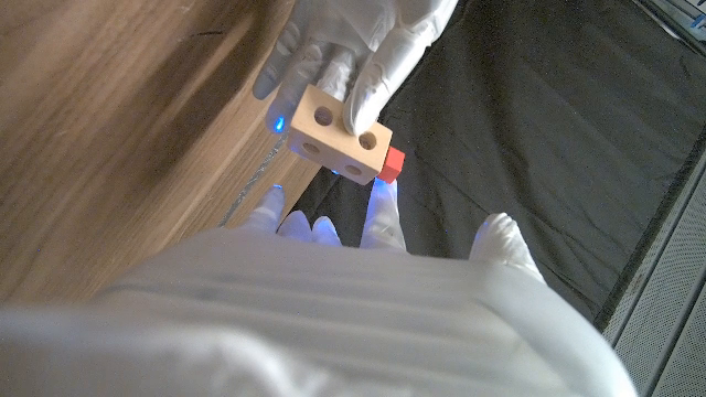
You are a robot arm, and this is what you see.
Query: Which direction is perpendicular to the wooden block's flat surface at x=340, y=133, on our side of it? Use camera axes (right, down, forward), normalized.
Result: [0.20, -0.15, -0.97]
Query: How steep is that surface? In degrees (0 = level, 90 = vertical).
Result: 80 deg
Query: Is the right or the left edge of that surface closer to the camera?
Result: left
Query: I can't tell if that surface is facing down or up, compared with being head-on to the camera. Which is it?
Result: up
